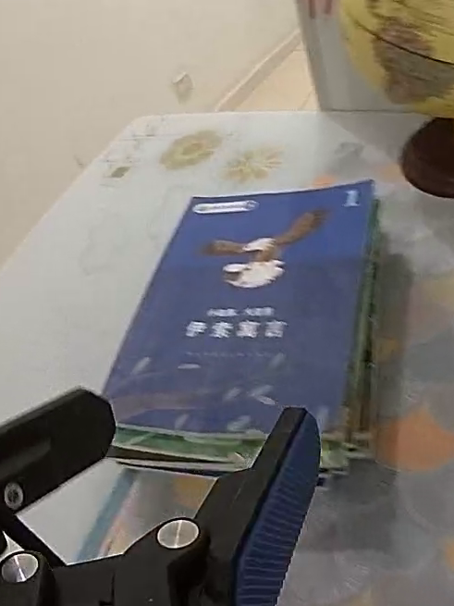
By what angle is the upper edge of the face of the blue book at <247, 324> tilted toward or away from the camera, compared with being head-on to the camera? Away by 42°
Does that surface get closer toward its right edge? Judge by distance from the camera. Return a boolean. True
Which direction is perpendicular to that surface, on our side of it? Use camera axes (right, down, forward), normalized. (-0.32, -0.66, -0.68)
